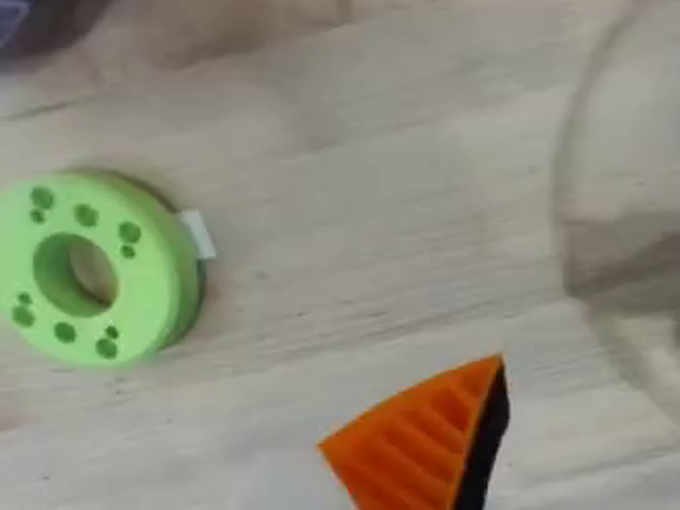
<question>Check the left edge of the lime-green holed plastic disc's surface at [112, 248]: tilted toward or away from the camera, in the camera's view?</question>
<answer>away</answer>
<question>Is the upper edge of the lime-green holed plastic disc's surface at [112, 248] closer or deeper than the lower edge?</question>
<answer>closer</answer>
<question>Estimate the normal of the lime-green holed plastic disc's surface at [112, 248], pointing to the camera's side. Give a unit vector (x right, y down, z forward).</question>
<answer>x=-0.42, y=0.18, z=-0.89</answer>
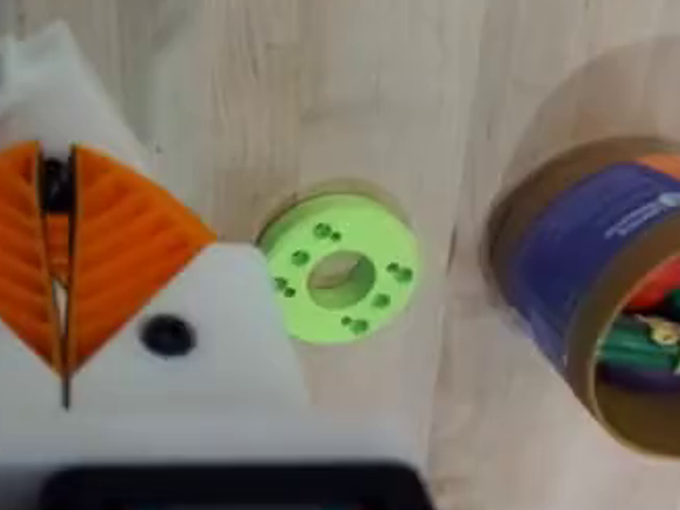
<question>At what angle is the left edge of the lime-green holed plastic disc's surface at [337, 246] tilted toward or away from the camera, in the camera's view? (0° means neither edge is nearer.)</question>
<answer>toward by 25 degrees</answer>
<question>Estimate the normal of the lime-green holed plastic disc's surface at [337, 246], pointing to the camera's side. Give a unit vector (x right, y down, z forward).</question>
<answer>x=0.37, y=0.50, z=-0.78</answer>
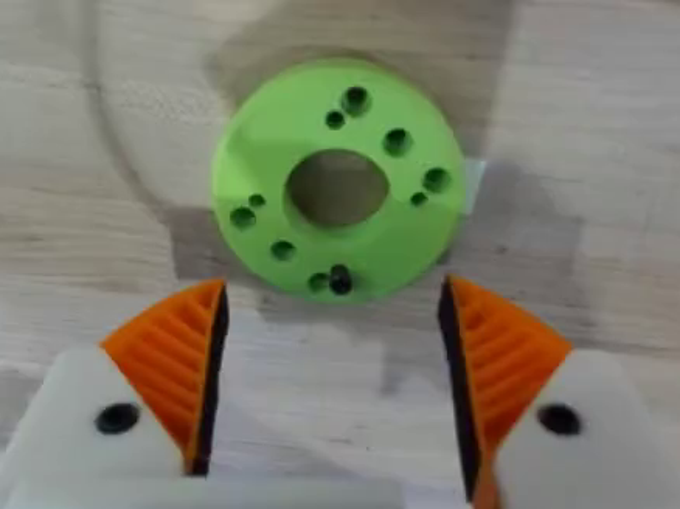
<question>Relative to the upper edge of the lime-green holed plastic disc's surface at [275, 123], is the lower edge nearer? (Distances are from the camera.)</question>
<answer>no</answer>
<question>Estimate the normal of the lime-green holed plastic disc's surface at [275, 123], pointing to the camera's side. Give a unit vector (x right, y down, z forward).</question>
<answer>x=-0.02, y=0.48, z=-0.88</answer>
